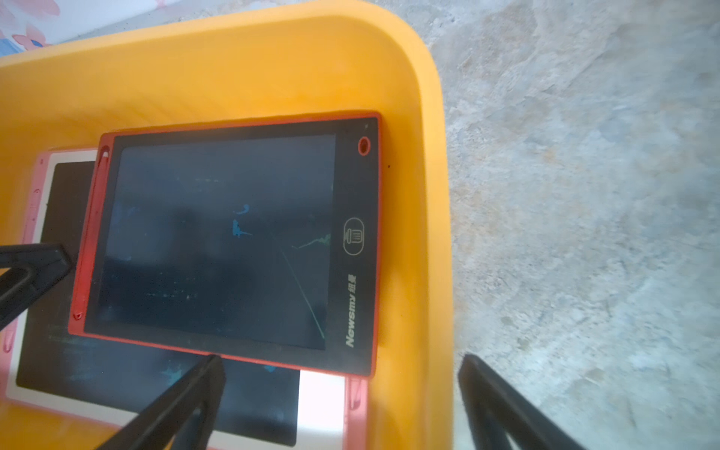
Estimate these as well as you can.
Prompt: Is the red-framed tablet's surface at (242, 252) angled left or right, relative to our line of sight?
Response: Left

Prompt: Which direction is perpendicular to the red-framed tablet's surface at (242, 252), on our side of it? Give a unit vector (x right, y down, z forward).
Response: [-0.16, -0.12, -0.98]

